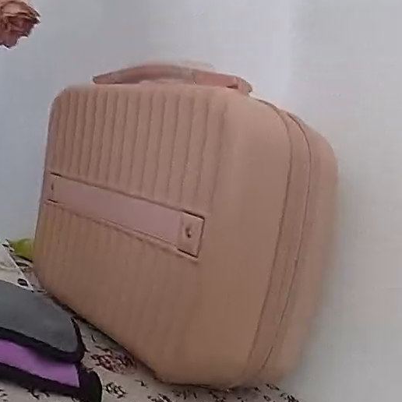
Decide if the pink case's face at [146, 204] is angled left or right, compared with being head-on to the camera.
Left.
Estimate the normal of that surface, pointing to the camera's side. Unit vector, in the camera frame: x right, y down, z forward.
x=-0.71, y=-0.13, z=-0.69
